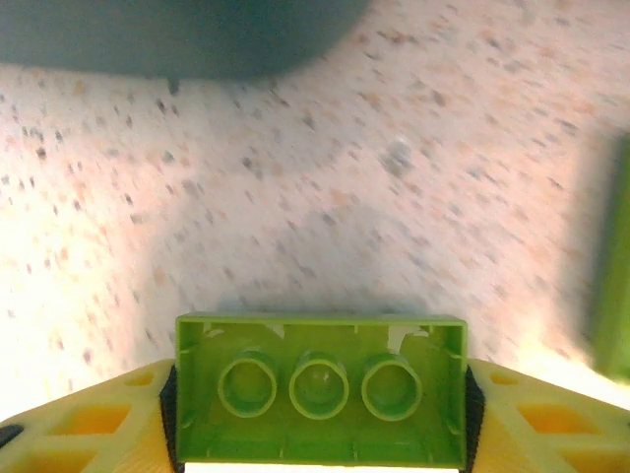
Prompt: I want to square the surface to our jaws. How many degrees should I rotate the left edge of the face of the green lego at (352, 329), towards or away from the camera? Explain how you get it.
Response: Normal (right, down, forward): [-0.04, -0.09, -0.99]
Line between the fingertips: [1.00, -0.01, -0.01]
Result: turn it towards the camera by 1°

